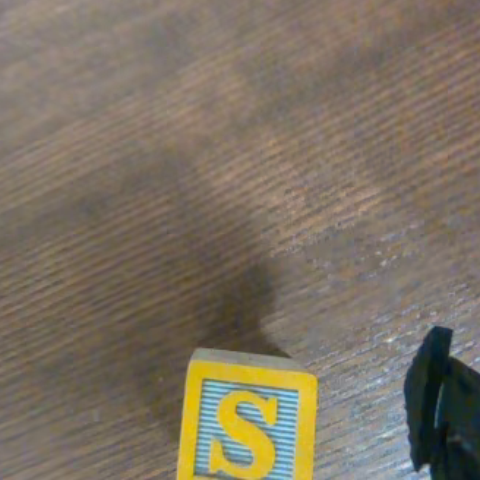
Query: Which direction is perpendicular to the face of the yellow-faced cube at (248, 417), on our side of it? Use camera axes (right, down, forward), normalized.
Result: [0.05, -0.08, -1.00]
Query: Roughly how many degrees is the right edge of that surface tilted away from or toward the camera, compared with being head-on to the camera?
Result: 3 degrees away from the camera
